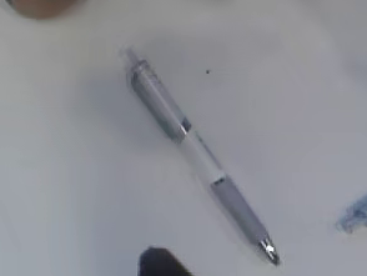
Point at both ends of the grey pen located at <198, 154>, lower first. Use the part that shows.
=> <278, 264> and <123, 52>
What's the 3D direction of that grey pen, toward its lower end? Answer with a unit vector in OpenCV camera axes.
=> [0.58, 0.81, -0.07]
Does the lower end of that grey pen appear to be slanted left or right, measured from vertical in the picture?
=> Right
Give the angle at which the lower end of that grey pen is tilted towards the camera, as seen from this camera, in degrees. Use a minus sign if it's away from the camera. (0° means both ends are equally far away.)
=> 2
